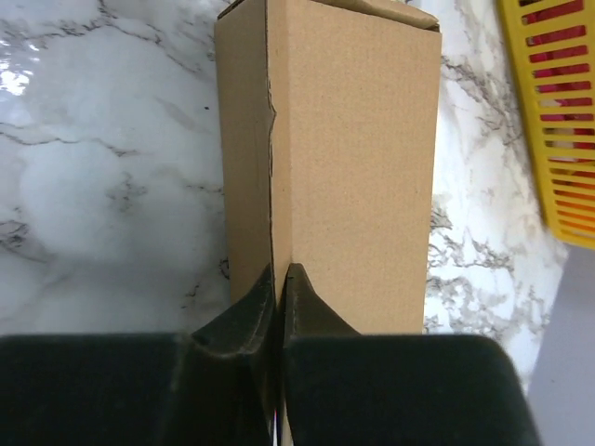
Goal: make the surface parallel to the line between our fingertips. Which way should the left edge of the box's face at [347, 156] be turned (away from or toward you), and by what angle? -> Turn it 32 deg away from me.
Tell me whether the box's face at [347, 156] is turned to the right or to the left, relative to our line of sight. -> To the right.
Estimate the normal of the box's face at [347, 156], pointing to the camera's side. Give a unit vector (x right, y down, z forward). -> [0.52, 0.17, -0.83]
